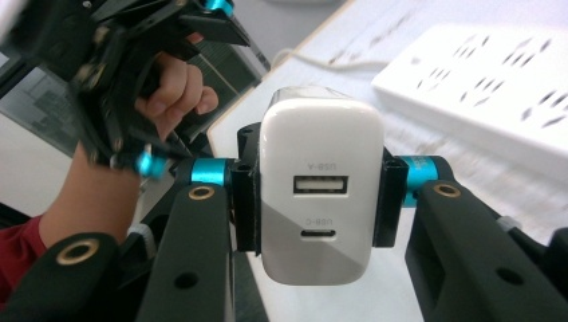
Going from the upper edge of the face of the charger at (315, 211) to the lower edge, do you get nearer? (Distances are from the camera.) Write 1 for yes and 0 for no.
0
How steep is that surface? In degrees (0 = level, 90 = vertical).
71 degrees
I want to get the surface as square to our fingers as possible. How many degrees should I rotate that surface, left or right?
turn it right by 1 degree
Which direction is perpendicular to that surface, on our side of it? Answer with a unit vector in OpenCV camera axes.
[-0.01, 0.30, -0.95]
